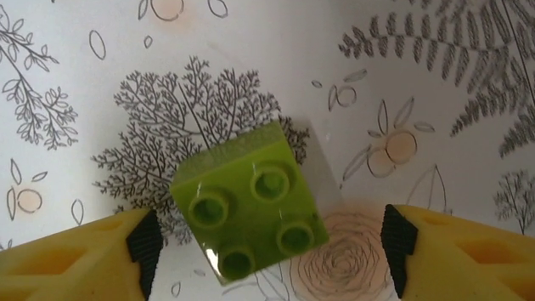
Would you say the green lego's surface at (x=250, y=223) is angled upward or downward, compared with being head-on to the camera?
Down.

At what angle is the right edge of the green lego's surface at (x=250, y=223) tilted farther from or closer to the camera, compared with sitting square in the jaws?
4 degrees farther.

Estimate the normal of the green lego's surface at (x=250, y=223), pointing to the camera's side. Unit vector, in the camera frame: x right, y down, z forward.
x=0.07, y=0.31, z=-0.95

